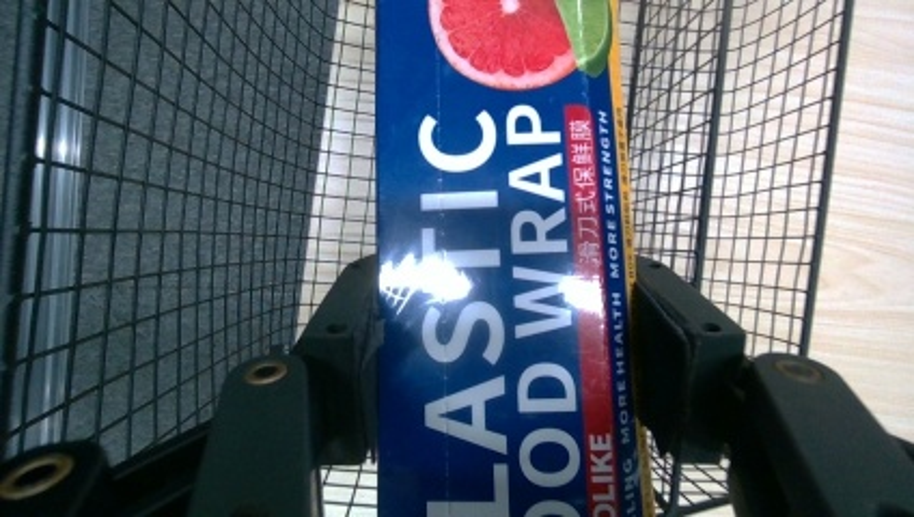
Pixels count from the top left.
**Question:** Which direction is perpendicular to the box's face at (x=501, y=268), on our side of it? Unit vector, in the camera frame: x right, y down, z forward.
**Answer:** x=-0.05, y=-0.15, z=-0.99

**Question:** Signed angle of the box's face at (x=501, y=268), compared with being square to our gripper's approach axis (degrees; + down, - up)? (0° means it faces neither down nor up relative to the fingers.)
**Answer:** -26

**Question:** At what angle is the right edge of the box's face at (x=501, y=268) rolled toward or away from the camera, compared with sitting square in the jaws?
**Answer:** 3 deg toward the camera.

